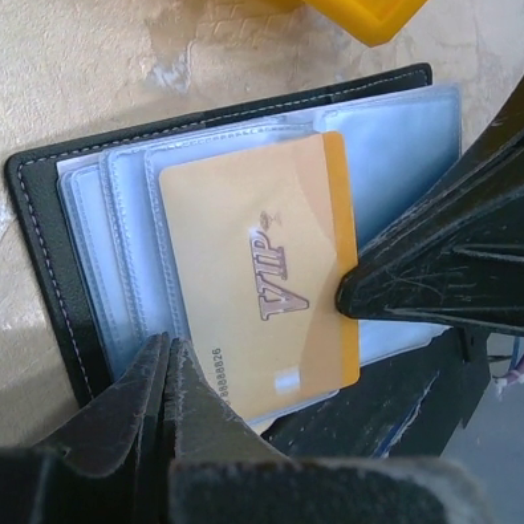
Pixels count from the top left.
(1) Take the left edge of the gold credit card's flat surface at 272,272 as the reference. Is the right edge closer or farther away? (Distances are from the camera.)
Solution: farther away
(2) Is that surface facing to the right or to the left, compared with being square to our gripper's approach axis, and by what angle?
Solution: right by 16°
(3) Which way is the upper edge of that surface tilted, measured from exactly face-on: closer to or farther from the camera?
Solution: closer
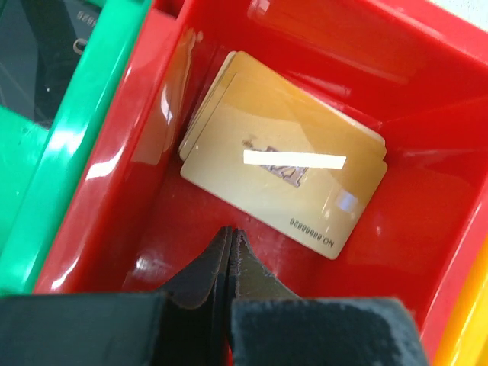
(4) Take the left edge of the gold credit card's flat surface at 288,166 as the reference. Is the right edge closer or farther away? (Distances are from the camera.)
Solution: farther away
